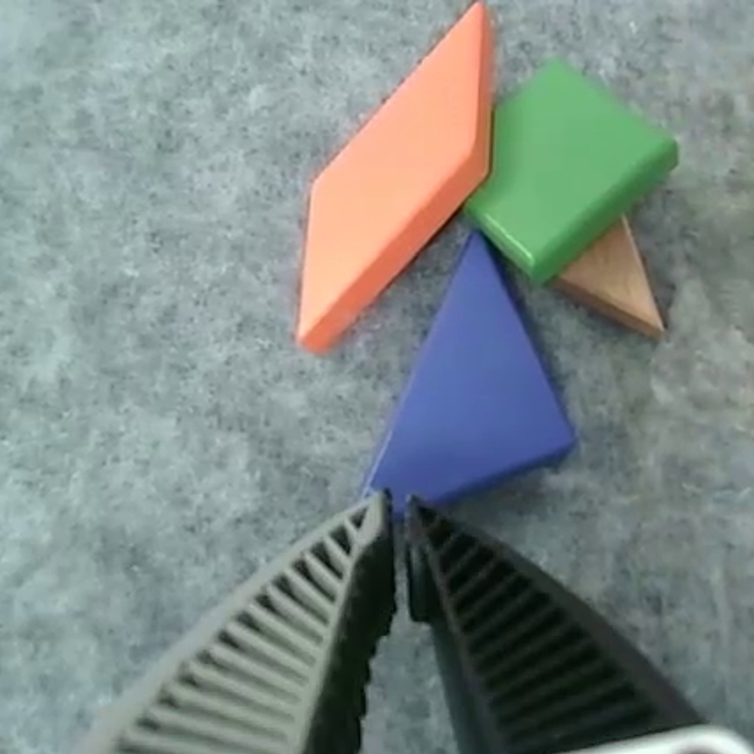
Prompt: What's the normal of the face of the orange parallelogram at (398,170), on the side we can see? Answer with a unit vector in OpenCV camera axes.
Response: (-0.48, -0.35, -0.80)

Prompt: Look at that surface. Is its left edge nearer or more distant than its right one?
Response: more distant

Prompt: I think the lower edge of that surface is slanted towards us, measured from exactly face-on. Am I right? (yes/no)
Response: yes

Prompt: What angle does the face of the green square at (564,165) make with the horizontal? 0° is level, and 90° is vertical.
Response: 23°

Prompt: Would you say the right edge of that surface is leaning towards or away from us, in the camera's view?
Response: towards us

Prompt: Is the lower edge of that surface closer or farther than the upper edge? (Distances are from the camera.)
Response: closer

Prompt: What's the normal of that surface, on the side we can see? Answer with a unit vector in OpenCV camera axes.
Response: (-0.40, -0.37, -0.84)

